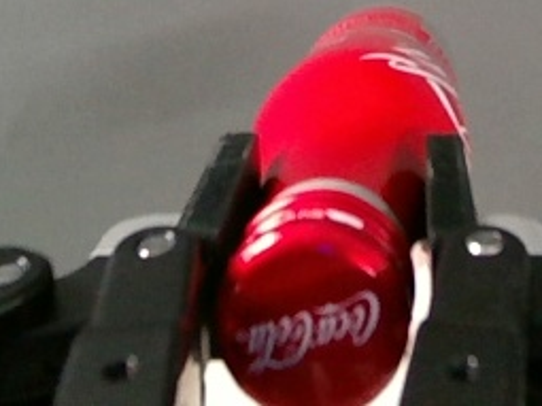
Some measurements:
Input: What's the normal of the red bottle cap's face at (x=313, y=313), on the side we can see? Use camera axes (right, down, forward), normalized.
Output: (-0.05, 0.27, -0.96)
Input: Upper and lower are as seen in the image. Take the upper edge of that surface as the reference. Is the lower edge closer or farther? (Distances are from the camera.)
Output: farther
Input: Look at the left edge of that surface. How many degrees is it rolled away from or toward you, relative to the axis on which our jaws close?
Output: 5 degrees toward me
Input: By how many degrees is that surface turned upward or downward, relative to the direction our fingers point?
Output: 12 degrees upward
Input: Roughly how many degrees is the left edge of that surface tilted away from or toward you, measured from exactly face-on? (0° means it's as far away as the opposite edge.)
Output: 0 degrees
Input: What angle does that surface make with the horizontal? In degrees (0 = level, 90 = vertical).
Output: 16 degrees
